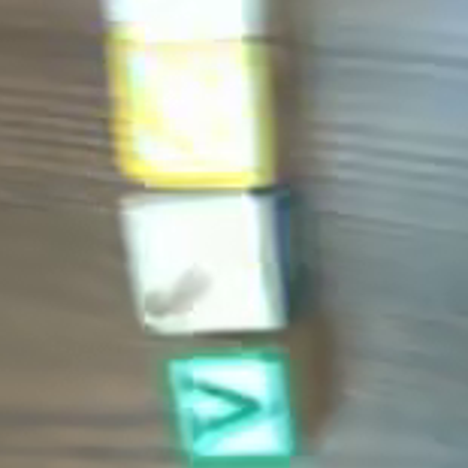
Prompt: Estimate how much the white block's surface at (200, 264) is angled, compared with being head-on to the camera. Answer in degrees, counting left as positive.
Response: 22

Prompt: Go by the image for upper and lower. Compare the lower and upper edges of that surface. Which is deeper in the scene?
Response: Lower.

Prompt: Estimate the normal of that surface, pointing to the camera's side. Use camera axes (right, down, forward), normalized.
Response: [-0.33, 0.17, -0.93]

